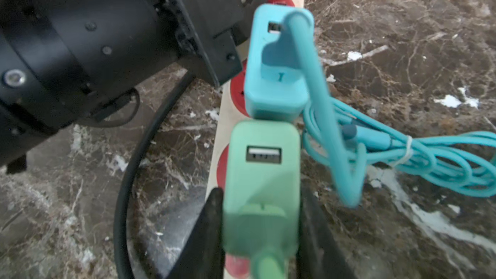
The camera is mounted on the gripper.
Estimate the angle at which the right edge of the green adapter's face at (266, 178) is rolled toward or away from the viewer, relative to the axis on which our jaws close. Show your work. Normal (right, down, forward): x=-0.04, y=-0.10, z=-0.99
Line between the fingertips: x=1.00, y=0.02, z=-0.05
Result: 1° away from the viewer
